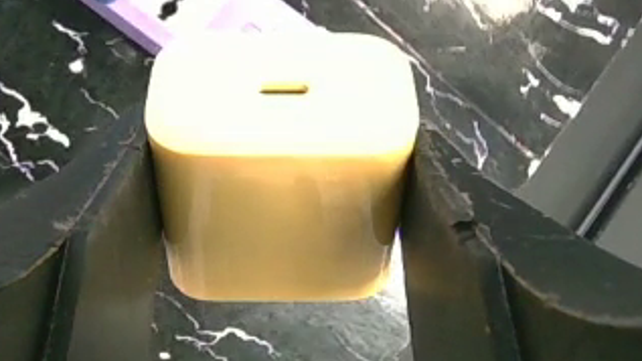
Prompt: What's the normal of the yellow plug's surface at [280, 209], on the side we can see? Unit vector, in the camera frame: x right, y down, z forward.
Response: (0.02, 0.70, -0.72)

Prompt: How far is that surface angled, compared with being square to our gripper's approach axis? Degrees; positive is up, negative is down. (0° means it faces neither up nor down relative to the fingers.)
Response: 16

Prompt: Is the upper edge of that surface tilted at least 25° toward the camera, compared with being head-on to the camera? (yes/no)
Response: yes

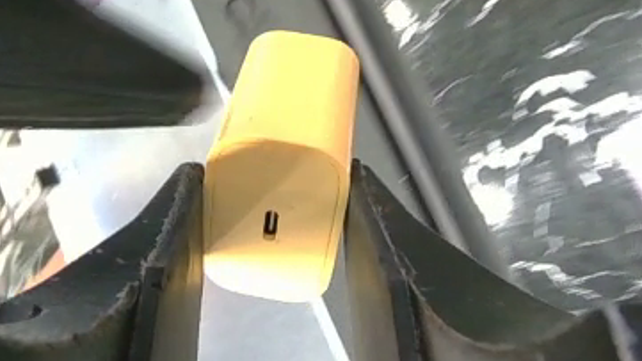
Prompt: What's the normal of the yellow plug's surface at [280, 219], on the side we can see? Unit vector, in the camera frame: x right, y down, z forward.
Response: (-0.06, 0.57, -0.82)

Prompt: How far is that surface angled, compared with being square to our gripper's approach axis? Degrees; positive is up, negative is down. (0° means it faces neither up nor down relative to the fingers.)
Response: 23

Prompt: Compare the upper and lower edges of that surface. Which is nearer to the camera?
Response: upper

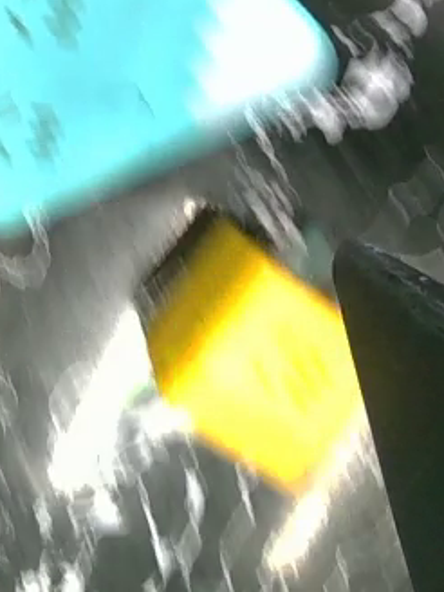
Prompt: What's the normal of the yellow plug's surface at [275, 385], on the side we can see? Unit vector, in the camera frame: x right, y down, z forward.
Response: (0.21, 0.34, -0.92)

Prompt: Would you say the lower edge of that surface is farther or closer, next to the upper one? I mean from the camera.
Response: farther

